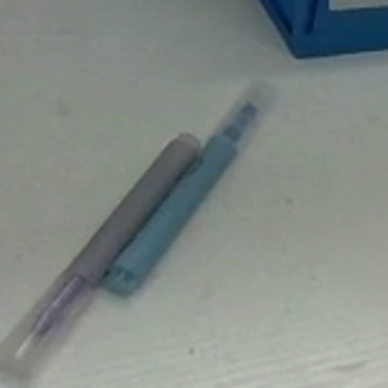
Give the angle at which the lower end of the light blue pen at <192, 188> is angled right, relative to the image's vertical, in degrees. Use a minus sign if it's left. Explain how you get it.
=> Ends: lower <113, 293>; upper <269, 86>
Result: -37
